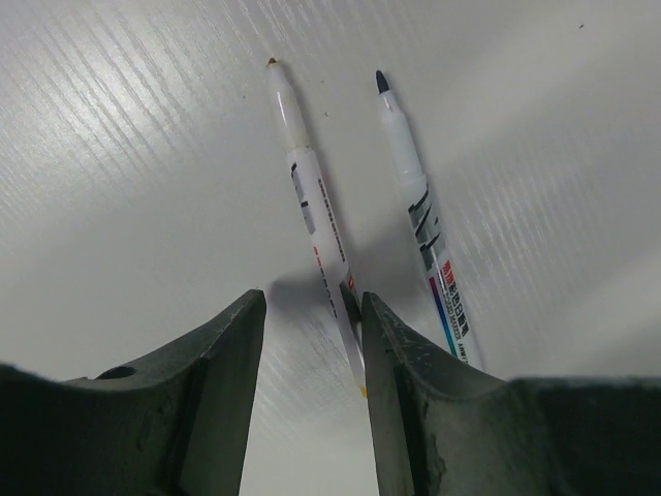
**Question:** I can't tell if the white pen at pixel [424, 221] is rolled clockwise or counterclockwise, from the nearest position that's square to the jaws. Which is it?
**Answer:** counterclockwise

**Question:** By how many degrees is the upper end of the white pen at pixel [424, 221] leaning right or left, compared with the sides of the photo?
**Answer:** left by 17°

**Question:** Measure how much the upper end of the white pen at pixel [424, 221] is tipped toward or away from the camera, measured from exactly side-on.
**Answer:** toward by 14°

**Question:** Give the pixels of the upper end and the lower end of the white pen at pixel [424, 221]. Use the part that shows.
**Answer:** [378, 70] and [469, 372]

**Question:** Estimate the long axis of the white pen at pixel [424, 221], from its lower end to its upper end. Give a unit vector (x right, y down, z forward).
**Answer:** (-0.33, -0.92, -0.21)

